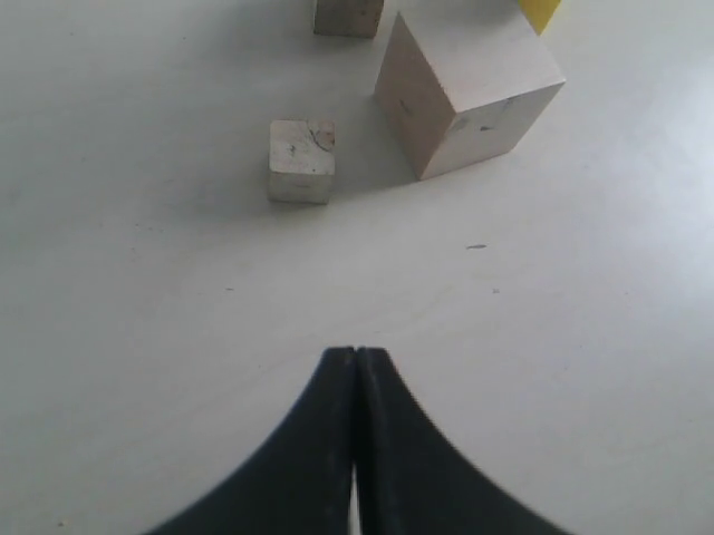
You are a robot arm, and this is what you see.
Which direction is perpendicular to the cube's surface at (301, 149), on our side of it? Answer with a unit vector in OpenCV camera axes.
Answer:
(0.15, -0.35, -0.92)
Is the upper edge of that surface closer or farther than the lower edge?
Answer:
farther
